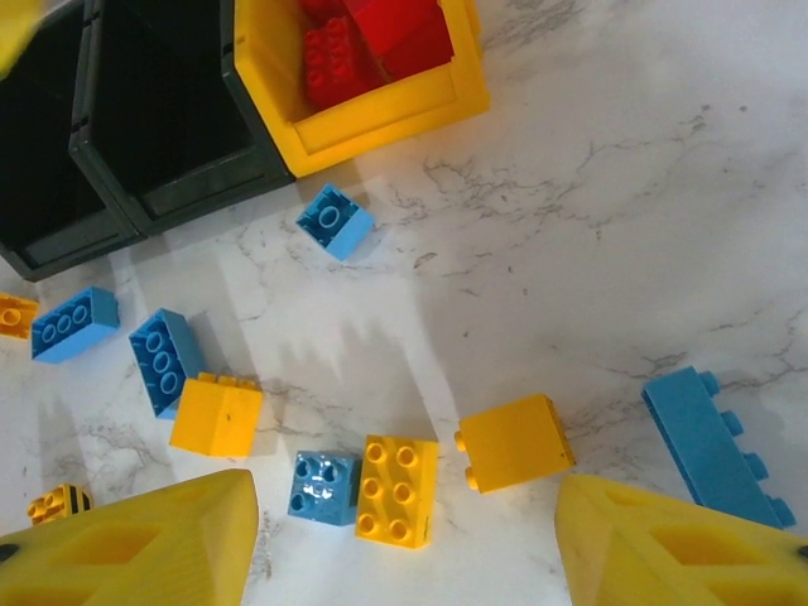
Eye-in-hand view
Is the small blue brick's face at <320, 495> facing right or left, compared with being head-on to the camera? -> left
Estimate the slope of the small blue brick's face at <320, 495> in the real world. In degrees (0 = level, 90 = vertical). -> 3 deg
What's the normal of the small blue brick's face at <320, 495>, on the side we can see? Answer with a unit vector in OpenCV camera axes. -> [-0.36, -0.23, -0.91]
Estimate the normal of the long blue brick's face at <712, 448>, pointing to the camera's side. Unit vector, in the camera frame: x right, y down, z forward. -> [-0.40, -0.26, -0.88]
